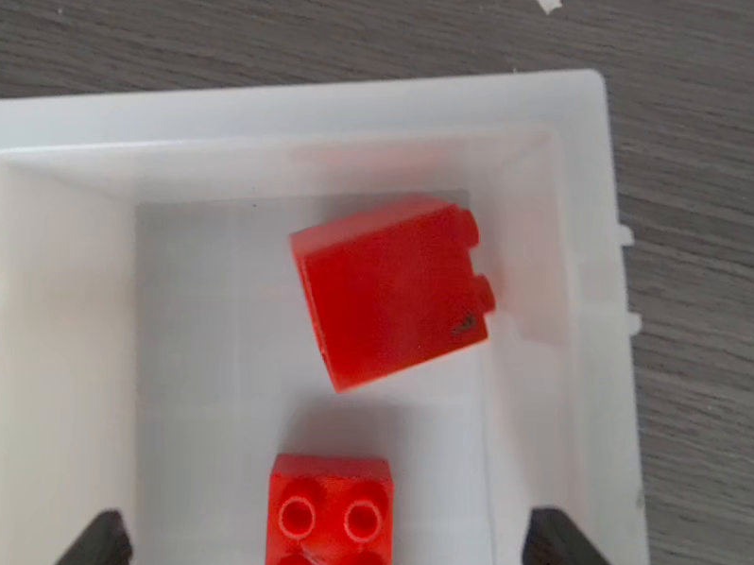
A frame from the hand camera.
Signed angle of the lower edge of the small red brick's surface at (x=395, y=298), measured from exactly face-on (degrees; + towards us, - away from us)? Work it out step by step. Normal (right, down, forward): (0.11, 0.02, -0.99)
Result: -2
